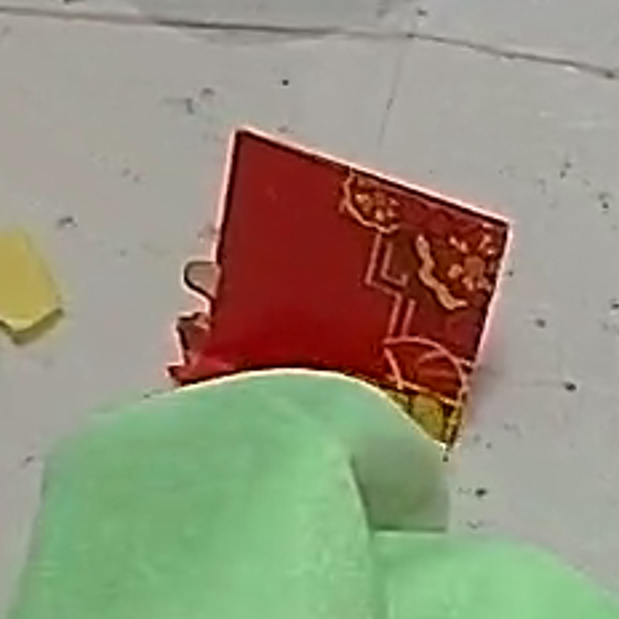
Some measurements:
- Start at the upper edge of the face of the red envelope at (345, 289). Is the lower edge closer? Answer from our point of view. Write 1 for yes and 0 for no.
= 0
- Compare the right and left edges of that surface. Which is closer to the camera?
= the right edge
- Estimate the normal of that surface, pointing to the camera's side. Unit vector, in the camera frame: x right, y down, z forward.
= x=-0.40, y=0.46, z=-0.79
